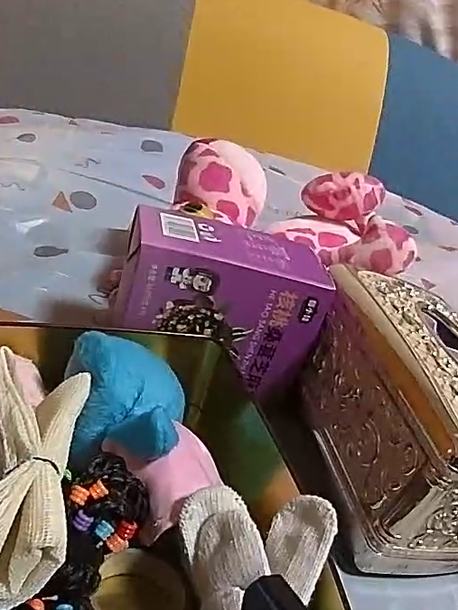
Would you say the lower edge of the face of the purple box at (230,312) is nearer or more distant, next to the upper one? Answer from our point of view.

More distant

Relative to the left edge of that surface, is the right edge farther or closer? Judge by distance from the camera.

Farther

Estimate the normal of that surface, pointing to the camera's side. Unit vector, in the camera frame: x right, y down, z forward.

(0.15, 0.48, -0.86)

